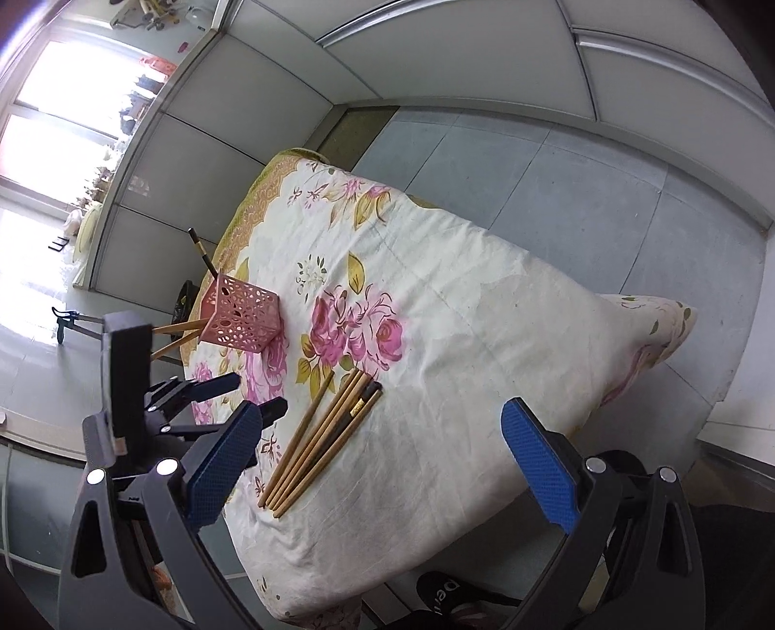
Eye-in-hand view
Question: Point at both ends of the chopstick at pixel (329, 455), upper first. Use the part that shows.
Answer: (381, 390) and (275, 517)

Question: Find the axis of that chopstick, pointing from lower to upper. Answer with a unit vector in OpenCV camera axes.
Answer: (0.57, -0.80, -0.18)

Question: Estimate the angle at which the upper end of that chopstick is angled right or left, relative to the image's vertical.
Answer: 40° right

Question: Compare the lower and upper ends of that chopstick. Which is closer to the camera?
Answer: upper

